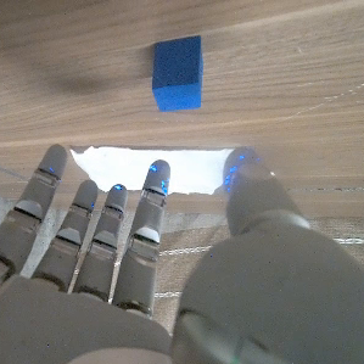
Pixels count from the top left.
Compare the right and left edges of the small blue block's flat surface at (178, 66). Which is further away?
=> Left
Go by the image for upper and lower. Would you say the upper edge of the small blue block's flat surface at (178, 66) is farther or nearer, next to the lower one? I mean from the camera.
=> Farther
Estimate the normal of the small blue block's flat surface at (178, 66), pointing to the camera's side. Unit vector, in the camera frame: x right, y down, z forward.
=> x=-0.09, y=-0.26, z=-0.96
